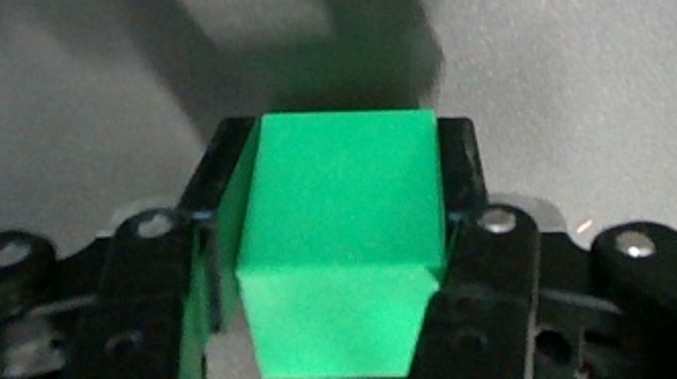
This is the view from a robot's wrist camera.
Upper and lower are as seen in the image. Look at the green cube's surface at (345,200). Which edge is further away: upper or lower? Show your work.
Normal (right, down, forward): (-0.08, -0.61, -0.79)
Result: The upper edge.
